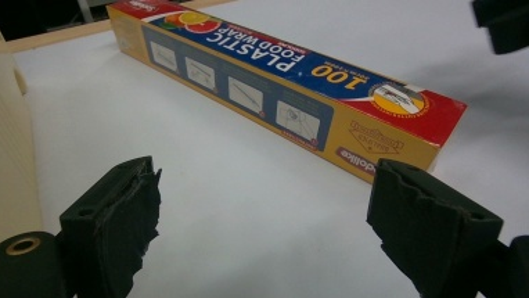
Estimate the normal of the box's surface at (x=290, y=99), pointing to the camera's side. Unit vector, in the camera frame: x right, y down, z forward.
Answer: x=-0.61, y=0.53, z=-0.59
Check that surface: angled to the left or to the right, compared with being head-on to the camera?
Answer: To the left
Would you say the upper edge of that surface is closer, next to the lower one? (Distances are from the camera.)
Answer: Yes
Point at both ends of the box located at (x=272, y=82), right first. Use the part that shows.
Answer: (x=438, y=155) and (x=107, y=11)
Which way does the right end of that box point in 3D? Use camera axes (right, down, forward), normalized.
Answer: x=0.80, y=0.45, z=-0.40
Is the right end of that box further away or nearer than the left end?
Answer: Nearer
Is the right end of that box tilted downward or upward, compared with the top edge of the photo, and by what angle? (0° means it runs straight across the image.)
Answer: 23 deg downward
